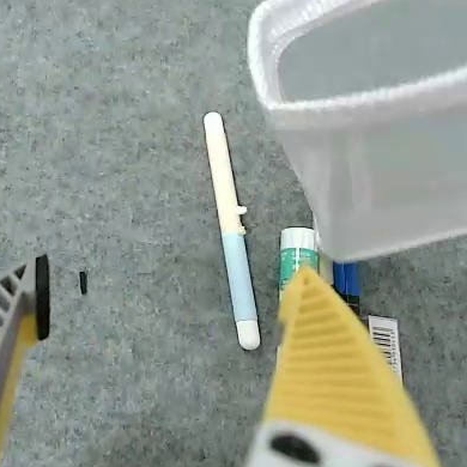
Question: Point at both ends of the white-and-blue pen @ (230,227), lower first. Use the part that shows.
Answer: (251,349) and (212,112)

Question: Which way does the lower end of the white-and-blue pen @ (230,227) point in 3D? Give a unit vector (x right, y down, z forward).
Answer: [0.14, 0.95, -0.27]

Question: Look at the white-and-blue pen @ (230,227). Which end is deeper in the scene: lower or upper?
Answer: the upper end

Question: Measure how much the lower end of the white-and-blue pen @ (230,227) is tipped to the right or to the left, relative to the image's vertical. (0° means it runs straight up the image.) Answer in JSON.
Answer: {"direction": "right", "degrees": 9}

